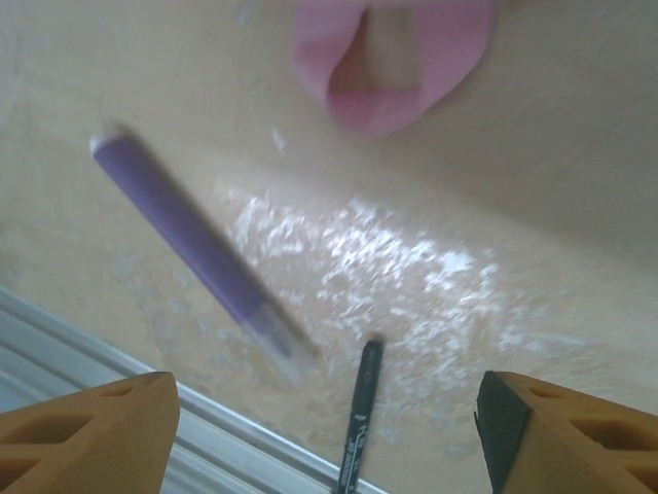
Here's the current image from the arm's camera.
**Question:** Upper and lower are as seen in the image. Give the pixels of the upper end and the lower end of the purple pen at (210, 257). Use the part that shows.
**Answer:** (102, 131) and (308, 370)

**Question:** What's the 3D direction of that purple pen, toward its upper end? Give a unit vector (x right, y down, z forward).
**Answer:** (-0.63, -0.77, -0.11)

